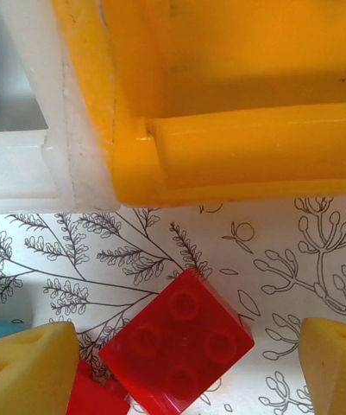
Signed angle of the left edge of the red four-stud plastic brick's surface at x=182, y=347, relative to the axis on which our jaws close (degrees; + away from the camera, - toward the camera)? 8
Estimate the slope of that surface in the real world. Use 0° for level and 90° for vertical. 3°
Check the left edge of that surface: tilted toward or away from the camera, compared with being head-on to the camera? away from the camera
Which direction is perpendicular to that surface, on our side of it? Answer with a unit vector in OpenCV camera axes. x=-0.18, y=-0.13, z=-0.98
